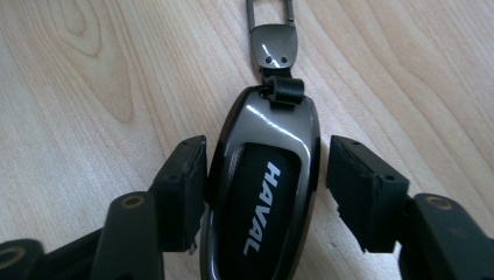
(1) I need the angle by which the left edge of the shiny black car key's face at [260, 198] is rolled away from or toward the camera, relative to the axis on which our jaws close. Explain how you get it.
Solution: Normal (right, down, forward): x=-0.09, y=-0.02, z=-1.00
Line between the fingertips: x=1.00, y=0.01, z=0.01
Result: 6° away from the camera
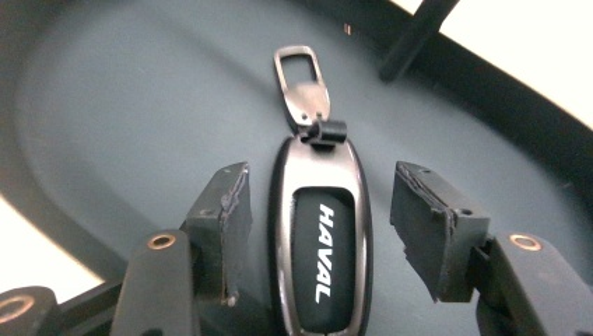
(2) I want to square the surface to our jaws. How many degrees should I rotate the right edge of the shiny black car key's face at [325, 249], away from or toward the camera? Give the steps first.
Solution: Normal (right, down, forward): x=0.06, y=-0.28, z=-0.96
Line between the fingertips: x=1.00, y=0.01, z=0.01
Result: Turn it 3° toward the camera
